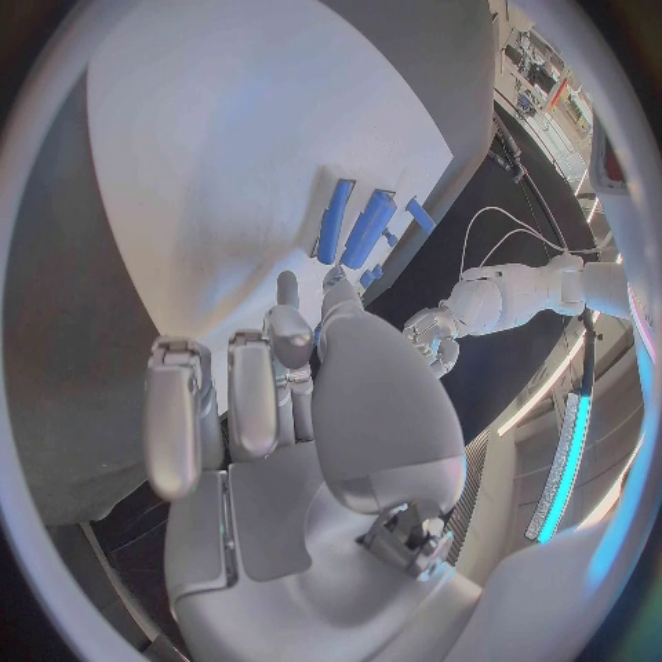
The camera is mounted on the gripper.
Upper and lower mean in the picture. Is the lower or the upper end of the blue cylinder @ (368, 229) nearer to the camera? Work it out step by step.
Ends: lower (346, 265); upper (390, 193)
Axis, upper to lower (right, down, forward): x=-0.43, y=0.47, z=0.77
Result: The upper end
